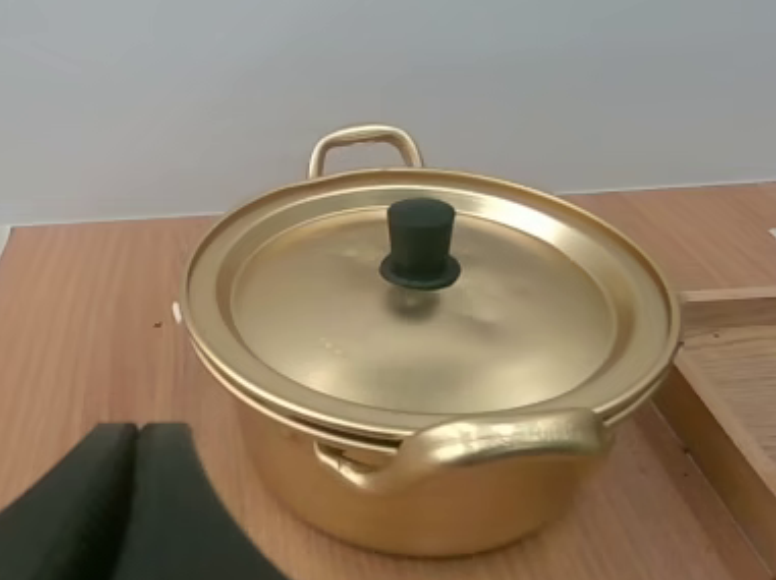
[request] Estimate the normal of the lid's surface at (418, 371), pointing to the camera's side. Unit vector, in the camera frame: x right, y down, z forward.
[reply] [0.03, -0.84, -0.54]
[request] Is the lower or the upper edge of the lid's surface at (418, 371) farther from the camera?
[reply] upper
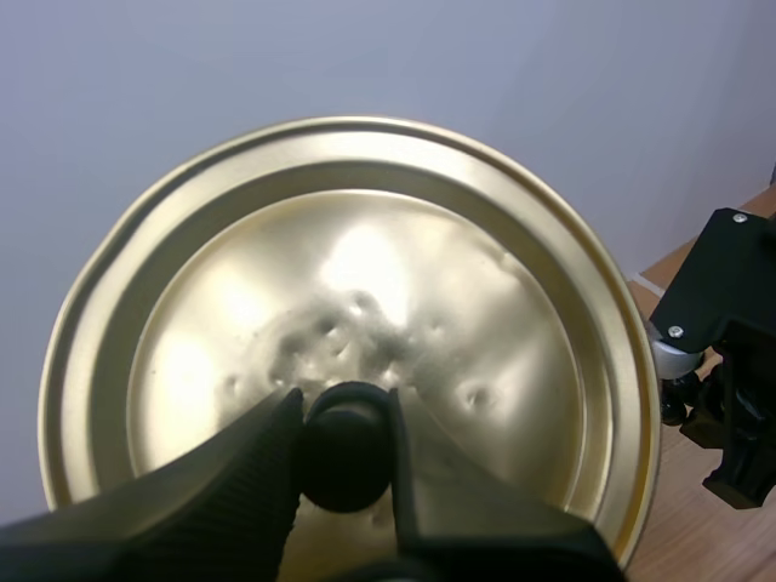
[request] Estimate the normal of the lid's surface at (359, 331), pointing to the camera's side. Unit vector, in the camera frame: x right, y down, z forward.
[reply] [-0.03, -0.09, -1.00]
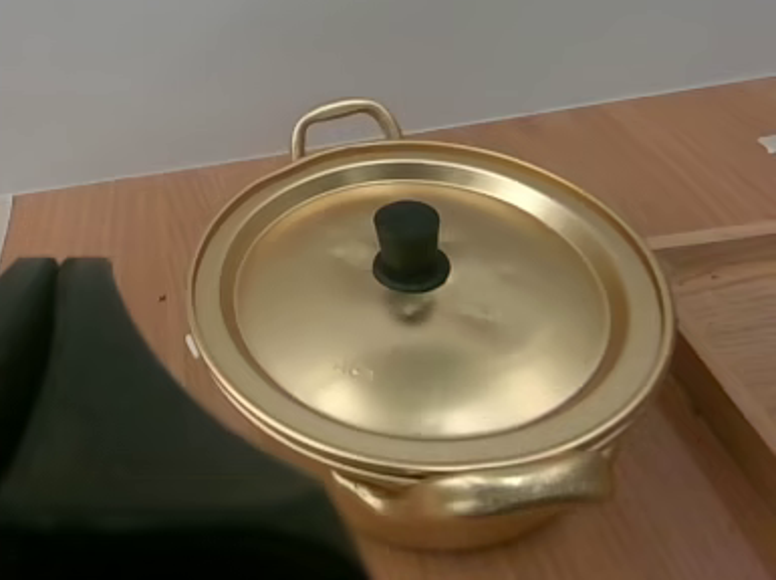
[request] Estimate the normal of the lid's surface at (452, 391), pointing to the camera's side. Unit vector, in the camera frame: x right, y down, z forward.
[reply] [-0.03, -0.73, -0.69]
